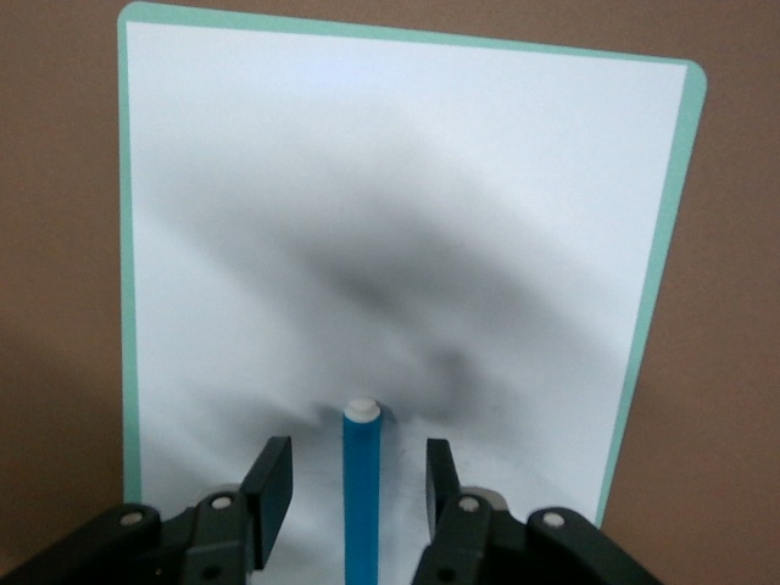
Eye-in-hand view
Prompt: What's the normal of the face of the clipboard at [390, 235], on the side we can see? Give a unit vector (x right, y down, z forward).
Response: [-0.06, 0.20, -0.98]

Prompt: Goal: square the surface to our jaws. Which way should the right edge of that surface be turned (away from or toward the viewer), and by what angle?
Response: turn it 4 degrees away from the viewer

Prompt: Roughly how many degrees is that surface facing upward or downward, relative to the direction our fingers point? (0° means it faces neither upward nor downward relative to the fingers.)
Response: 5 degrees down

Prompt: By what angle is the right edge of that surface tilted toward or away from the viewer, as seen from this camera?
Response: 3 degrees toward

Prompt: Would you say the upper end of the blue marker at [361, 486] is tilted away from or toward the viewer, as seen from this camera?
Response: toward

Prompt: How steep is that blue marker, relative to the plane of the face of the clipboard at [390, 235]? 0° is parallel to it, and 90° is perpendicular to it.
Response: 0 degrees

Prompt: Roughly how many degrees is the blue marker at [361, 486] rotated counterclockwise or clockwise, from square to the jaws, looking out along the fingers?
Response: 2 degrees CW

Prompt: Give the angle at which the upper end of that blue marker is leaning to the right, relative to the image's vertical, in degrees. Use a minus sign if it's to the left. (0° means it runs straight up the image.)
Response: 0

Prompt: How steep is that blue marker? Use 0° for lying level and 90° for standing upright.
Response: 0 degrees

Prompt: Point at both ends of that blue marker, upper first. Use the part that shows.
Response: [361, 399] and [361, 584]

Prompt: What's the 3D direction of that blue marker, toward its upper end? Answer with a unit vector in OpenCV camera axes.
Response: [0.01, -0.98, -0.20]

